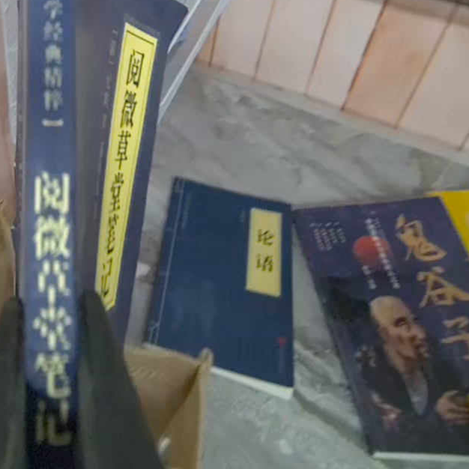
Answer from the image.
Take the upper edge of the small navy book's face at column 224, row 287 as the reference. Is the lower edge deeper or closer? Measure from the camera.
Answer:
closer
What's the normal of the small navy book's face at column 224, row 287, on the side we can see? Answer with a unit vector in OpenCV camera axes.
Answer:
[0.16, -0.52, -0.84]
